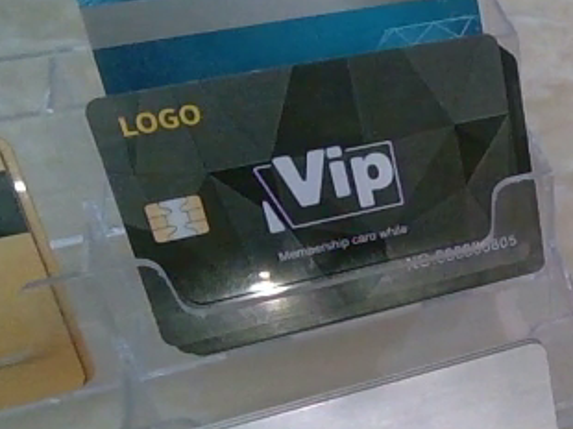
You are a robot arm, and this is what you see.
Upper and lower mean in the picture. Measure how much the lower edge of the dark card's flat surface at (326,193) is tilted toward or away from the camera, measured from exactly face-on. Away by 8°
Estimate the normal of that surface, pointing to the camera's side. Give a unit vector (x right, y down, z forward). [-0.03, 0.18, -0.98]
